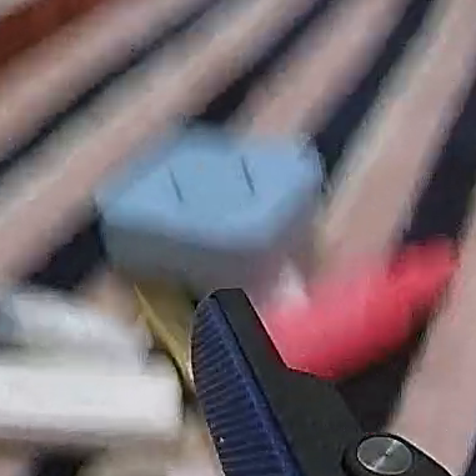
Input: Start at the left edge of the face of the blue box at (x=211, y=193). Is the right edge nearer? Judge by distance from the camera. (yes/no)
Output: yes
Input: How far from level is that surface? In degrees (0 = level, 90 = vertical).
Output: 14°
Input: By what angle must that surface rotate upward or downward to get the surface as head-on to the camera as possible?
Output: turn it 60° downward
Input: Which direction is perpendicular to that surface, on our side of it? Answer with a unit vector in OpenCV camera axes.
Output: (-0.07, -0.83, -0.55)
